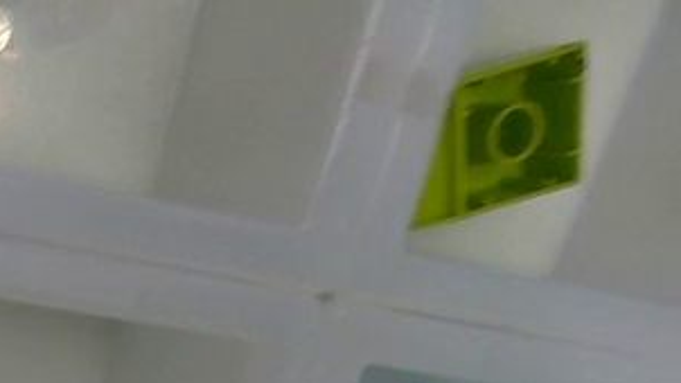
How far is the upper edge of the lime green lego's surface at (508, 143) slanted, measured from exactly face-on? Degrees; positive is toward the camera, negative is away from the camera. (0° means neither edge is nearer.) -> -3
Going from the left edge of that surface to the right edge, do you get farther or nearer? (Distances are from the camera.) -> Farther.
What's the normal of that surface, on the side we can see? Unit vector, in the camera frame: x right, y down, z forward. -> (0.42, -0.02, -0.91)
